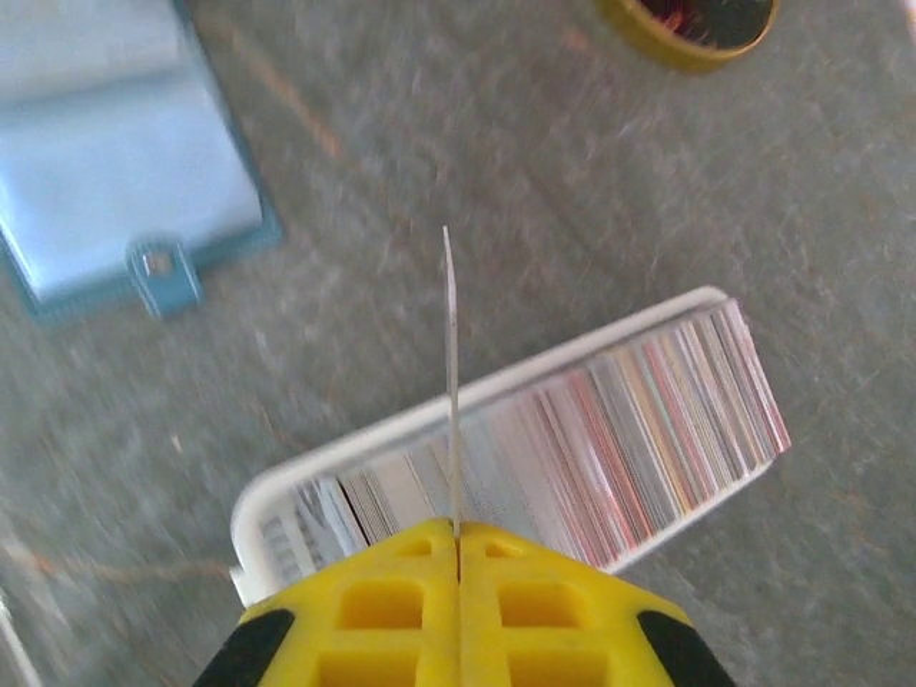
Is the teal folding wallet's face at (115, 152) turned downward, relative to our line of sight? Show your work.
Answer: Normal (right, down, forward): (0.36, -0.08, -0.93)
Result: no
